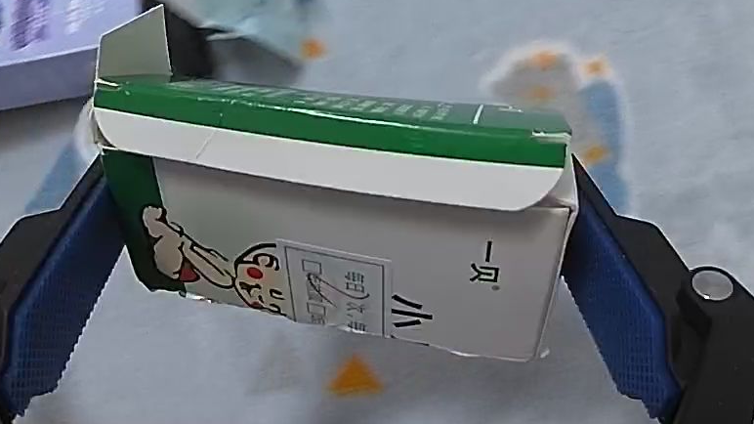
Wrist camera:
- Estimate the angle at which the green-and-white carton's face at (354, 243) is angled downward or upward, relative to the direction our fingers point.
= Downward by 5 deg
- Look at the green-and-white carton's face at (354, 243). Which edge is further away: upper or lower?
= The lower edge
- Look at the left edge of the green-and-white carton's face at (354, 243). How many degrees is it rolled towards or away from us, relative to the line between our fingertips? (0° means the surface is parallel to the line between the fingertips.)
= Away from us by 15 deg
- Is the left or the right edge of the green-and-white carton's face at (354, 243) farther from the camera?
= The left edge
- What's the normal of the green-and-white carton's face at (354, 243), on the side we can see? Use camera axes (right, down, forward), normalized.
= [-0.20, 0.62, -0.76]
